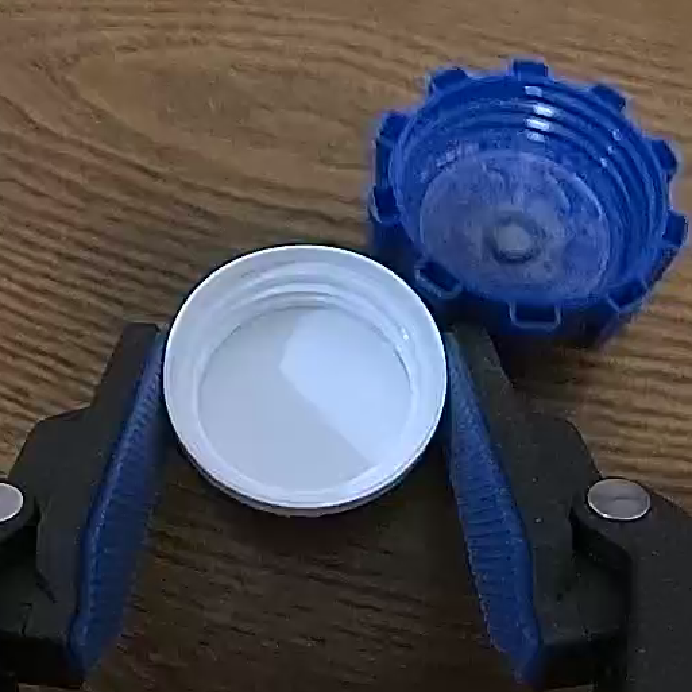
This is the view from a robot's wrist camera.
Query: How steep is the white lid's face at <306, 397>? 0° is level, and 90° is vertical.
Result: 4 degrees
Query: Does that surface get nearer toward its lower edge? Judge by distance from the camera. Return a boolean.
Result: True
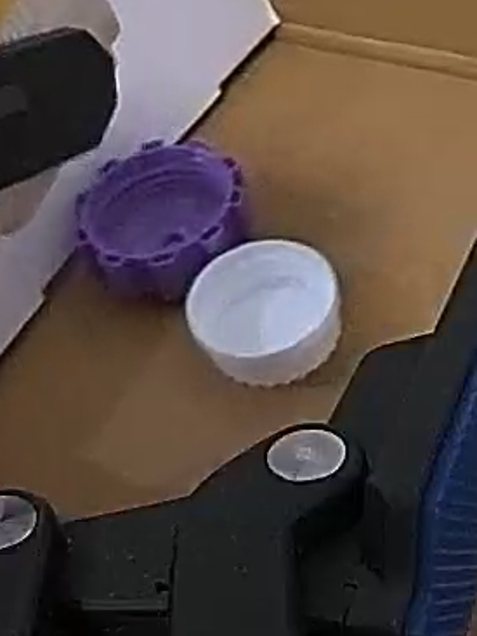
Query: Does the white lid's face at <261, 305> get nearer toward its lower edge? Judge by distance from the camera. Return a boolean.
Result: True
